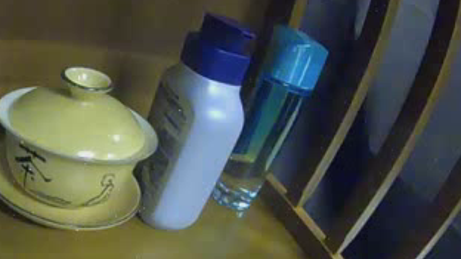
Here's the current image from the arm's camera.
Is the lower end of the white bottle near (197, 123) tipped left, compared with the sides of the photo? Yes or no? Yes.
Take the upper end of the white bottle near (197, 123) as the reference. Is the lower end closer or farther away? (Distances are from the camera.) Farther away.
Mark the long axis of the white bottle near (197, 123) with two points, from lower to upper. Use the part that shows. (158, 229) and (226, 17)
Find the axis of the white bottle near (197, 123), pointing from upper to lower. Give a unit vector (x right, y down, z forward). x=-0.33, y=0.92, z=0.21
